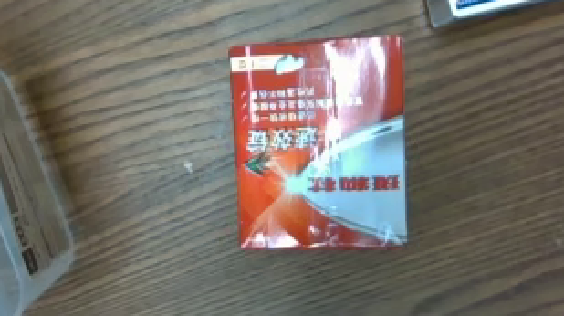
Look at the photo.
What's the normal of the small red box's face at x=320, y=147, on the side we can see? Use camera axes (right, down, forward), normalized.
[0.00, 0.11, -0.99]
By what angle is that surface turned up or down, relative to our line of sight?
Down by 5°
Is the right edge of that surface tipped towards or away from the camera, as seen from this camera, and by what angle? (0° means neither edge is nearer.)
Away from the camera by 4°
